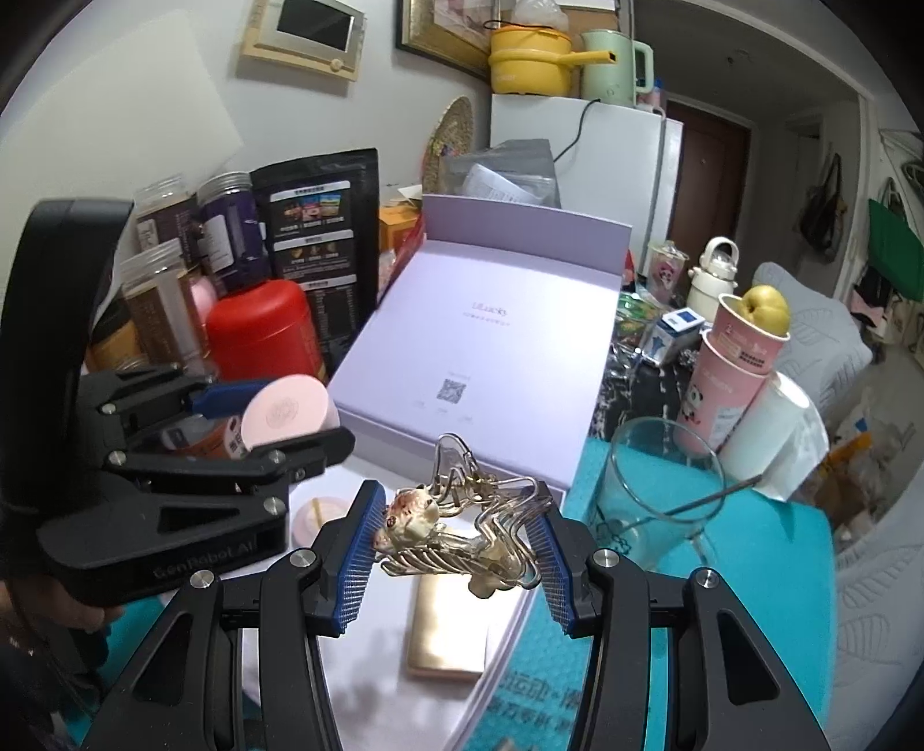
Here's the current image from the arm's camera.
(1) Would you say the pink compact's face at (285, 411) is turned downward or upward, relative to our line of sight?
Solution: Up
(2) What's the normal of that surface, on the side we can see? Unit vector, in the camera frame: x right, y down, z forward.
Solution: x=-0.06, y=-0.65, z=-0.76
